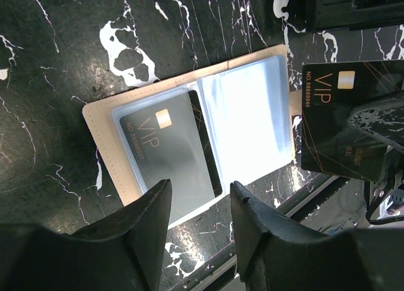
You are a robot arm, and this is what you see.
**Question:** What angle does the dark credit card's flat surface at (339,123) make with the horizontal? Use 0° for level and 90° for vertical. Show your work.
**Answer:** Normal (right, down, forward): x=-0.51, y=0.49, z=-0.70
Up: x=0.49, y=0.25, z=-0.83
Result: 63 degrees

